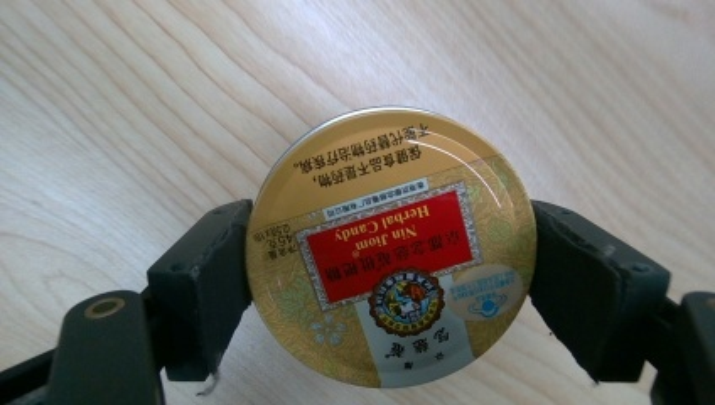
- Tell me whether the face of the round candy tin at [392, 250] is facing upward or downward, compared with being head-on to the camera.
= down
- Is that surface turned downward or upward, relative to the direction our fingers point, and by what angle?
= 8 degrees up
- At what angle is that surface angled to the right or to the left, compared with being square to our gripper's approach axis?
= 3 degrees right
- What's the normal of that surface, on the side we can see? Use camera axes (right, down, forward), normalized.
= (0.05, 0.18, -0.98)
